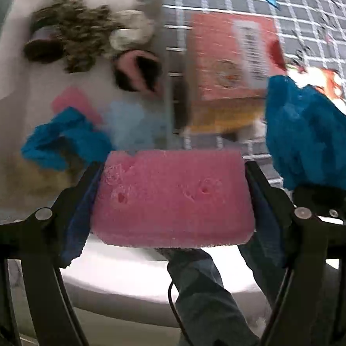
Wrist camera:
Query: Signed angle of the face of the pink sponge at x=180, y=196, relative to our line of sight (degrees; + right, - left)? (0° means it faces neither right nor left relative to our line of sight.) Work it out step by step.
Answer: Normal (right, down, forward): x=-0.04, y=-0.54, z=-0.84
Result: -1
